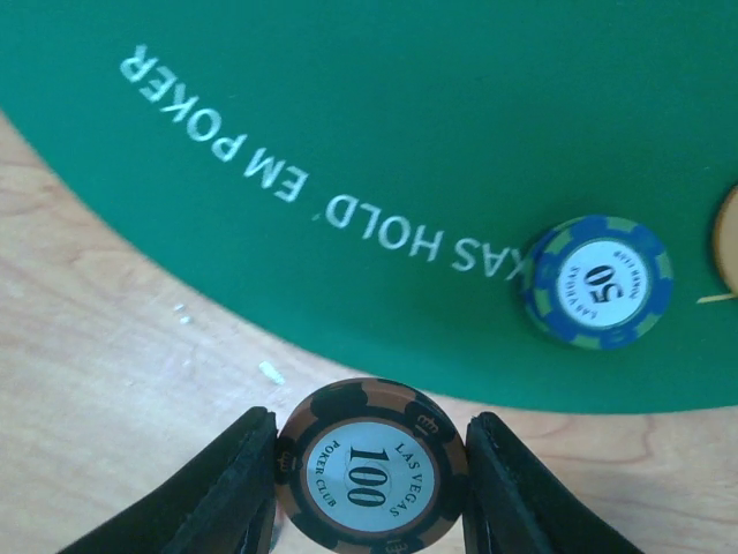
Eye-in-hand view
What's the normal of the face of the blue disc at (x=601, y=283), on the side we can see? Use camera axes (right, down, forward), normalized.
x=-0.08, y=0.13, z=-0.99
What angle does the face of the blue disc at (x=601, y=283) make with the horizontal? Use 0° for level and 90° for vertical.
1°
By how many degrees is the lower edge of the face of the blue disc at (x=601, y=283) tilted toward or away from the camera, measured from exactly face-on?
away by 9°
